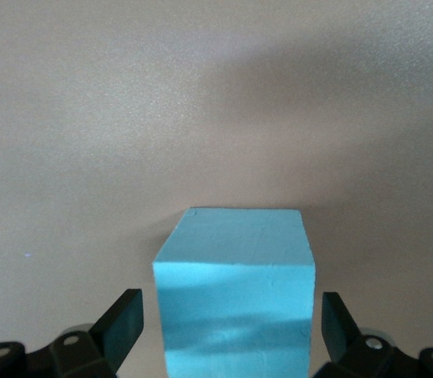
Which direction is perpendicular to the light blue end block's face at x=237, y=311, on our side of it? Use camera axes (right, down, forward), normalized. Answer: (-0.14, 0.29, -0.95)
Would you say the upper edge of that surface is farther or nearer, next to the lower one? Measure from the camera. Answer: Nearer
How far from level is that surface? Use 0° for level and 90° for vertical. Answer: 0°
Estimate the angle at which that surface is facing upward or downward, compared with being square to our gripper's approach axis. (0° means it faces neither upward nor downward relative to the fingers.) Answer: Down by 12°
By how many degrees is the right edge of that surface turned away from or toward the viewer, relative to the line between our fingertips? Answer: Toward by 2°
